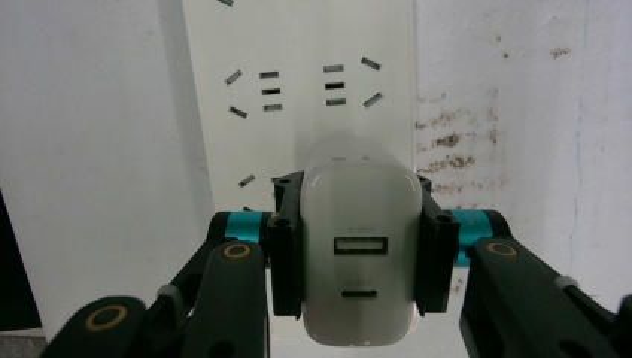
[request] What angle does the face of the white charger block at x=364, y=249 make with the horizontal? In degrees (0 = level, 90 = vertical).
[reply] 4 deg
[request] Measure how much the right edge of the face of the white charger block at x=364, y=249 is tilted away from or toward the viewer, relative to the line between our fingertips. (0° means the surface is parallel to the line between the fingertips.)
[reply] 1 deg toward the viewer
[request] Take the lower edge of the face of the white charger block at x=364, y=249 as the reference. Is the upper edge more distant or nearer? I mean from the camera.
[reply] nearer
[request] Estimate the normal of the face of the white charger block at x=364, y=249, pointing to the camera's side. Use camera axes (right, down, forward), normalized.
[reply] (-0.01, 0.24, -0.97)
